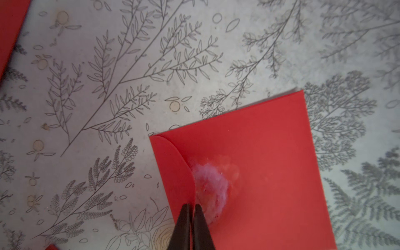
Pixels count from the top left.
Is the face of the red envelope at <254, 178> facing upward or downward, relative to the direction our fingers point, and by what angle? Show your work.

Normal (right, down, forward): (0.00, 0.07, -1.00)
Fingers: (-0.03, -0.42, 0.90)
Result: 21° upward

